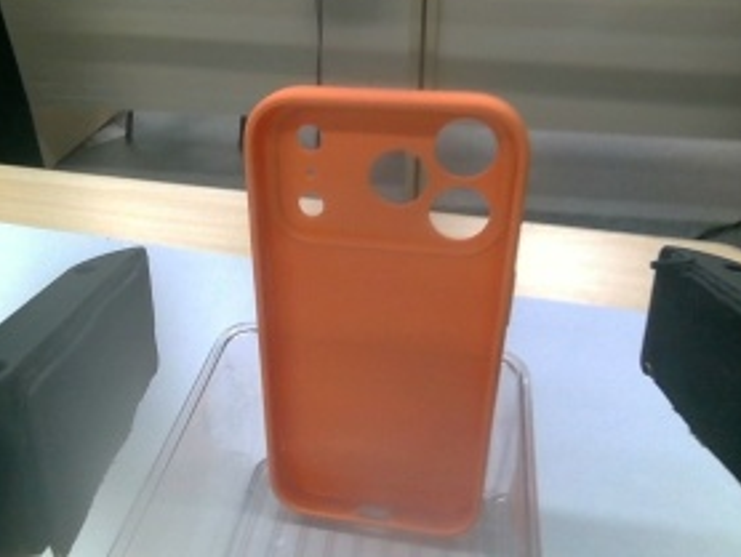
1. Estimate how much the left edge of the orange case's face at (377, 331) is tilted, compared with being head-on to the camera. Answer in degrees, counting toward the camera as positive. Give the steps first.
Normal (right, down, forward): (-0.14, 0.45, -0.88)
Result: -9
